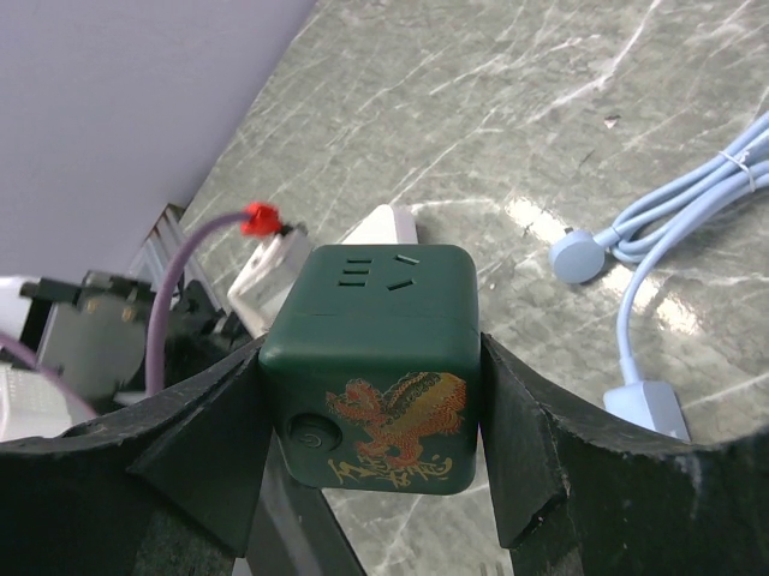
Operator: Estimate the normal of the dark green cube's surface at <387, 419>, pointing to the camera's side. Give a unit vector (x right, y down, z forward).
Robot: [-0.10, 0.53, -0.84]
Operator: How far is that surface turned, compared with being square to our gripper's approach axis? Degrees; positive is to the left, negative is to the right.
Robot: 4
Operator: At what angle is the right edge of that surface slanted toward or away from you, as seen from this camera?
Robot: toward me by 8 deg
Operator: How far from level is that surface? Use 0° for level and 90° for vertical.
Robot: 55 deg
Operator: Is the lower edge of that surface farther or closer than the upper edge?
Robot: farther
